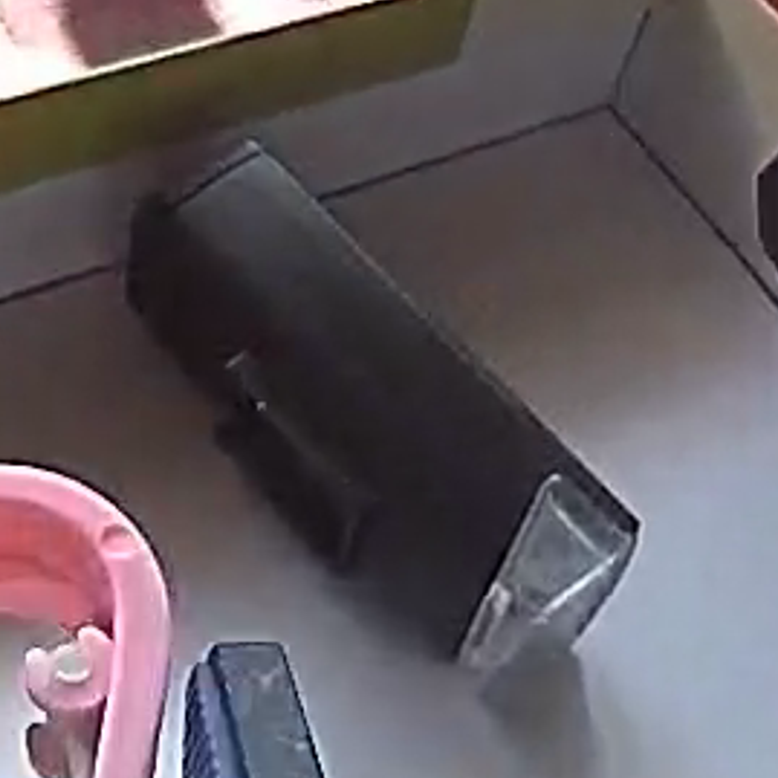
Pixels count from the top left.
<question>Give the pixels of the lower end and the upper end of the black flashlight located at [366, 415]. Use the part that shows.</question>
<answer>[566, 648] and [163, 184]</answer>
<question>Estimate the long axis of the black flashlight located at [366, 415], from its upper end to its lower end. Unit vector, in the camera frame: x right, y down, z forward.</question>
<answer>x=0.64, y=0.72, z=-0.27</answer>
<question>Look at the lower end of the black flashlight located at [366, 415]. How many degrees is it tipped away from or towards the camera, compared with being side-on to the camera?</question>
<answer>towards the camera by 16 degrees</answer>
